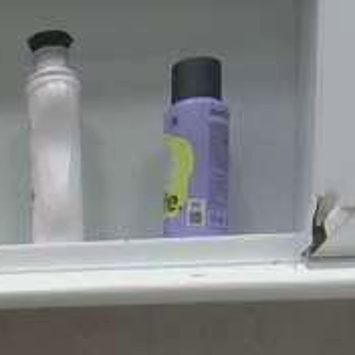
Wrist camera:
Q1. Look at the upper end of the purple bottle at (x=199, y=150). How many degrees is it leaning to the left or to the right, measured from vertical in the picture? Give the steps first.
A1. Ends: upper (x=198, y=58); lower (x=199, y=236)
Result: 0°

